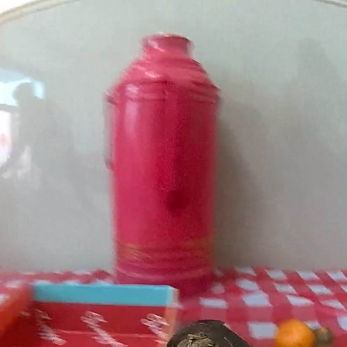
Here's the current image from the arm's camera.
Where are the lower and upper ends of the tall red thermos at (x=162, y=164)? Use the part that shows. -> (x=165, y=297) and (x=165, y=33)
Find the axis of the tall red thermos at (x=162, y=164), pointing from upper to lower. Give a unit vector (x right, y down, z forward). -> x=0.01, y=1.00, z=0.06
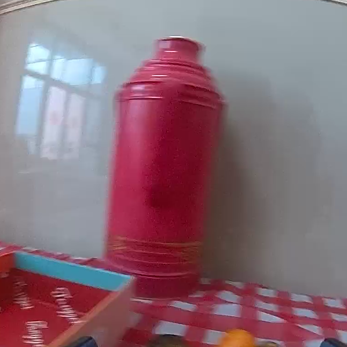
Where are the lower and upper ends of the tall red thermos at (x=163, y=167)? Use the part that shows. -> (x=151, y=299) and (x=182, y=37)
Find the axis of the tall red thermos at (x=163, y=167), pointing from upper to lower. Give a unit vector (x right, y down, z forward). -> x=-0.11, y=0.99, z=0.06
